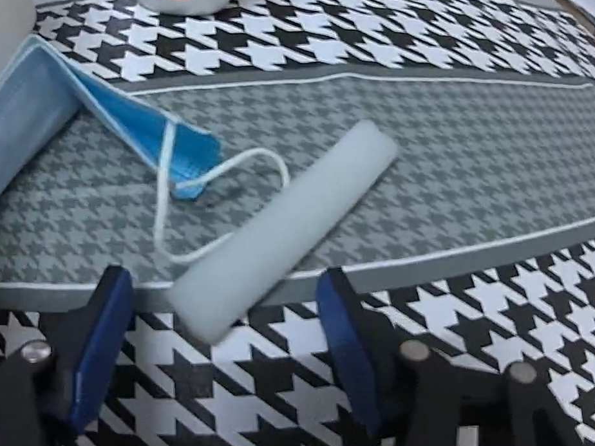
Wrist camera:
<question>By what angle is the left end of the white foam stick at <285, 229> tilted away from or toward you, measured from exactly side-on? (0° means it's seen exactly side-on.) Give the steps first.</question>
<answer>Ends: left <182, 322>; right <384, 131>
Axis, right to left (right, down, forward): (-0.65, 0.62, -0.44)
Result: toward by 28 degrees</answer>
